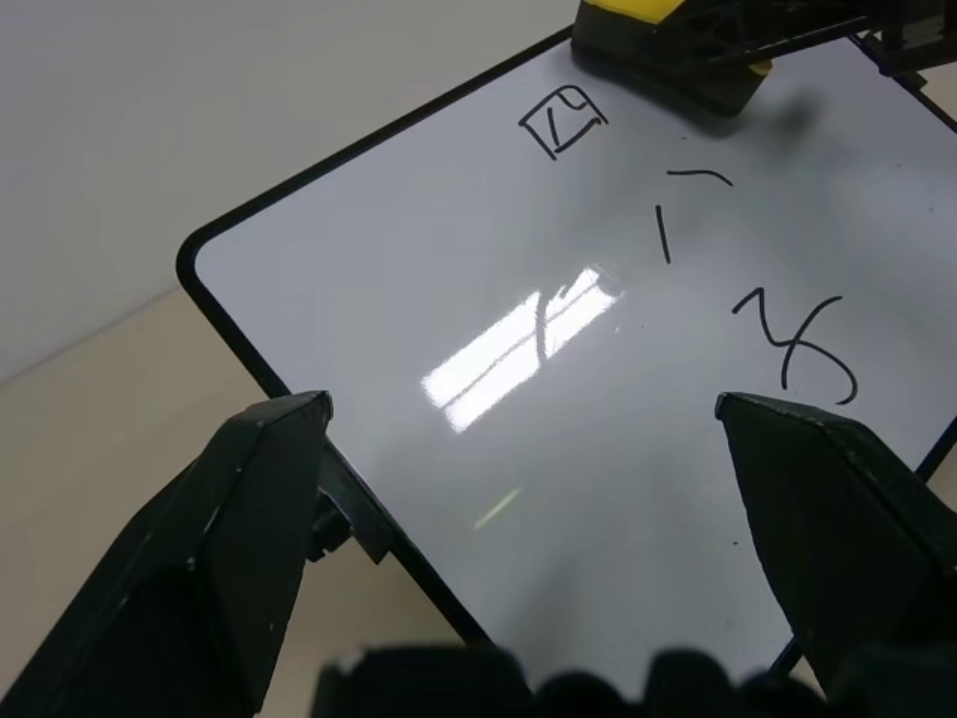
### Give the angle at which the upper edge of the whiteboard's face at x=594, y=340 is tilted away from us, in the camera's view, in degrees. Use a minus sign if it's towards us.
23

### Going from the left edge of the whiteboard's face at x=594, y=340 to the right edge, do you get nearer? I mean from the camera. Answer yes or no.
no

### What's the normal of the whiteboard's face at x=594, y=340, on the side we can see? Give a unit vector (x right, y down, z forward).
(0.15, -0.34, -0.93)

